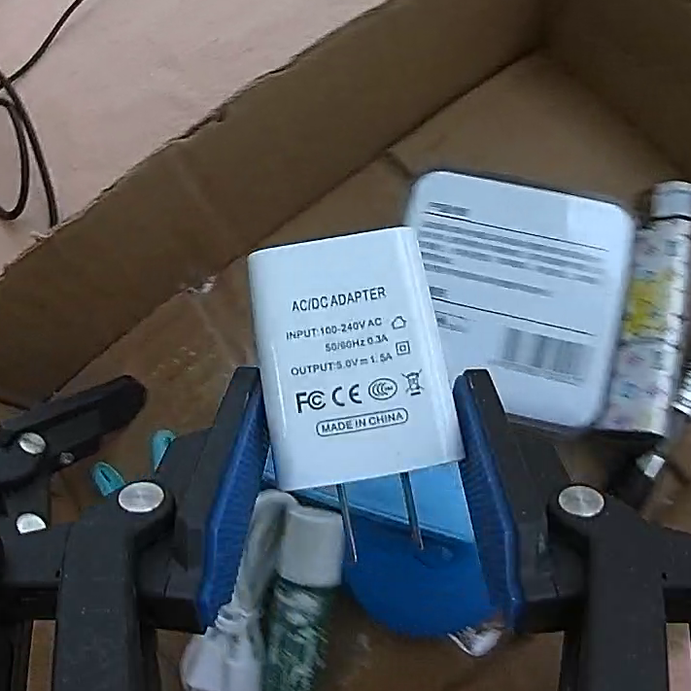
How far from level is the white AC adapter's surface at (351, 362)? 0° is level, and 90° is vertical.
10°

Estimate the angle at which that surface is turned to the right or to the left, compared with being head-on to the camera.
1° left

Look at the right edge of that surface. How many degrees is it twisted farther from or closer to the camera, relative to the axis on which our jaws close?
0°

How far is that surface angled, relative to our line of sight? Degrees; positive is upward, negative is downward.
8

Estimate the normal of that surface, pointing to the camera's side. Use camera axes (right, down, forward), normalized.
x=-0.02, y=-0.16, z=-0.99

